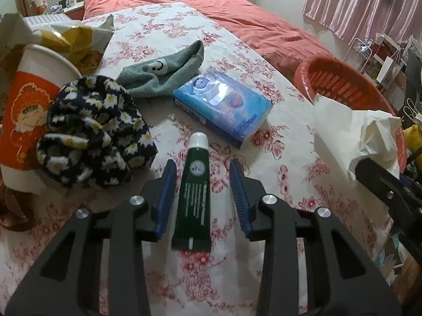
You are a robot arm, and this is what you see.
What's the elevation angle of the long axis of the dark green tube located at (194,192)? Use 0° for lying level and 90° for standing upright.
4 degrees
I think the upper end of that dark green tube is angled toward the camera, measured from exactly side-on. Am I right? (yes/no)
no
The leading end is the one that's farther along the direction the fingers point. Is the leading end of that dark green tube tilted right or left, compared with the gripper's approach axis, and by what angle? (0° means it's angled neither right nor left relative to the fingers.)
2 degrees right
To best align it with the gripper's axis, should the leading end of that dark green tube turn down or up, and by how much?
turn it 31 degrees down
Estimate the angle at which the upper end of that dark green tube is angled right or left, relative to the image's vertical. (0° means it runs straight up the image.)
4 degrees right
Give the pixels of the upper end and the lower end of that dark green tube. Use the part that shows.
(198,132) and (191,251)
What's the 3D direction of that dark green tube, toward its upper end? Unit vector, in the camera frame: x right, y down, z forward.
[0.01, -0.85, 0.53]
